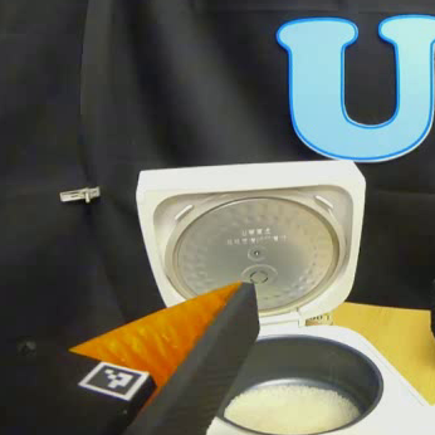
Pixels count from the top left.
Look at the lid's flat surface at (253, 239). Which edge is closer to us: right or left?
left
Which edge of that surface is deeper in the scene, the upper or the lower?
lower
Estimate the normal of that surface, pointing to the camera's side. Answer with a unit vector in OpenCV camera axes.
(0.08, 0.54, -0.84)
